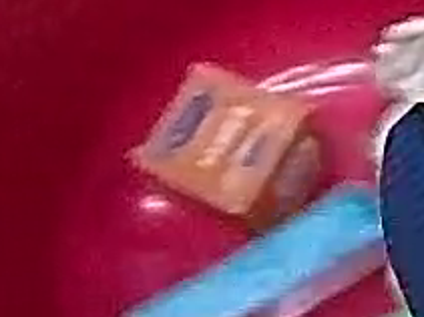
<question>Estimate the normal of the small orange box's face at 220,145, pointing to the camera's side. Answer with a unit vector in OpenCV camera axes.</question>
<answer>x=-0.24, y=-0.37, z=-0.90</answer>
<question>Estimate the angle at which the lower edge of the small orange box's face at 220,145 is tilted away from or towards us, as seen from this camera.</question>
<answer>Towards by 23 deg.</answer>
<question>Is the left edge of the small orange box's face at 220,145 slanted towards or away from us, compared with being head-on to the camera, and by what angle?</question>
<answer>Away by 15 deg.</answer>
